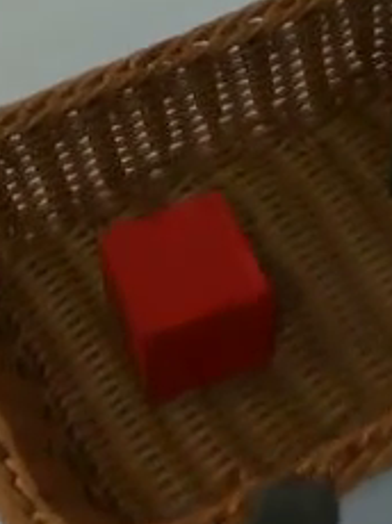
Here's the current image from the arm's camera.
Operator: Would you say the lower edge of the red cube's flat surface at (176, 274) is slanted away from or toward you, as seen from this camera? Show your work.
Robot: Normal (right, down, forward): [-0.03, -0.54, -0.84]
Result: Toward me
